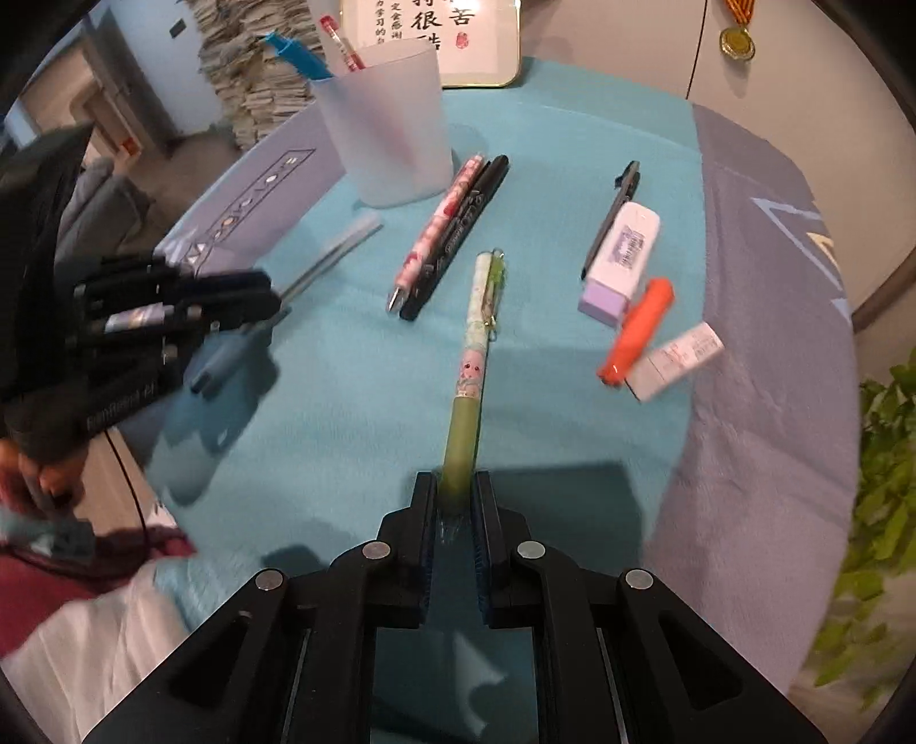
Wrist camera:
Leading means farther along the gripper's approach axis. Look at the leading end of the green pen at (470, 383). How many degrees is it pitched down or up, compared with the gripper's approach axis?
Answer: up by 54°
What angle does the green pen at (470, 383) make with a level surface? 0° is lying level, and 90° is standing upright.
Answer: 2°
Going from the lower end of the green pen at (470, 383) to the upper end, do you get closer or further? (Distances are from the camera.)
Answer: further
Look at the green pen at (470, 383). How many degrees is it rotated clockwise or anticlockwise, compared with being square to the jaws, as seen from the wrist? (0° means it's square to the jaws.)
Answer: clockwise by 11°
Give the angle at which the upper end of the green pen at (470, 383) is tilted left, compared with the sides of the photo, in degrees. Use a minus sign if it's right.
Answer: -9
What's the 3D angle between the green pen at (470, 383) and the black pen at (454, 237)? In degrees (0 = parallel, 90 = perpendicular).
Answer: 15°
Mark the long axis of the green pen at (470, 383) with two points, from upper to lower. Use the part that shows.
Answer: (491, 249) and (448, 517)
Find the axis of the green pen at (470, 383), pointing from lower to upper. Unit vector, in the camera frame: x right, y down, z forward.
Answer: [0.16, -0.90, 0.41]
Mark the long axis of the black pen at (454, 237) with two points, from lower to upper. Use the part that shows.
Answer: (406, 321) and (506, 156)
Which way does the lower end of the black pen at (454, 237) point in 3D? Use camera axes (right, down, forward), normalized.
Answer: [-0.40, 0.86, -0.31]
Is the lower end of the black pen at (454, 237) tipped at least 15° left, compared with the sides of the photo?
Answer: yes
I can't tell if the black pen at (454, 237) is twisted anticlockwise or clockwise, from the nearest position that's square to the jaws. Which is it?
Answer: clockwise
